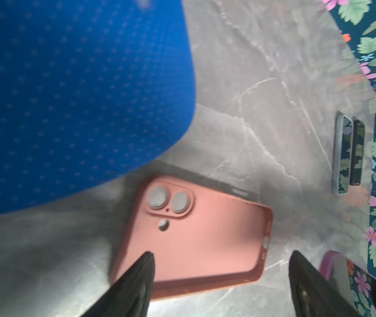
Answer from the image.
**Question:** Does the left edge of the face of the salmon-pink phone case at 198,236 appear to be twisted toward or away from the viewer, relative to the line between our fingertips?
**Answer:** toward the viewer

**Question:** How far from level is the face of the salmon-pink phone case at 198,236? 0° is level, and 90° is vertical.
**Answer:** 1 degree

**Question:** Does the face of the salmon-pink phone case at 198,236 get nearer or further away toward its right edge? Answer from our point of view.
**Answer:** further away

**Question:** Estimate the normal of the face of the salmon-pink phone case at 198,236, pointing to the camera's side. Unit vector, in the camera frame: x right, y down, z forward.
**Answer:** x=0.49, y=0.04, z=-0.87

